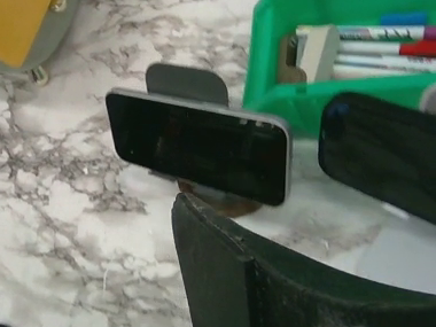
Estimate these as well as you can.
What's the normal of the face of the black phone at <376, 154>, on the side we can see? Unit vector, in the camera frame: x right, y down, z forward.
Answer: x=-0.60, y=0.63, z=-0.49
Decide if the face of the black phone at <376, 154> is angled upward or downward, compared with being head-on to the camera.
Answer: Downward
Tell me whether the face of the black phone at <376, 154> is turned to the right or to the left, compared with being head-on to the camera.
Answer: To the left
